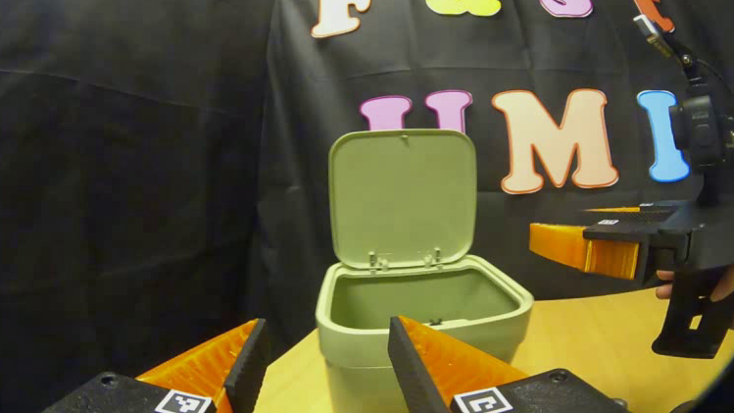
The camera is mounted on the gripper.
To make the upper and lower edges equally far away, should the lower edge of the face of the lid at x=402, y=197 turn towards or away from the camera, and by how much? turn it towards the camera by 14 degrees
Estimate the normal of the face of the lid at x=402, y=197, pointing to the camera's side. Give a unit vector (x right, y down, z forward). [0.01, 0.27, -0.96]
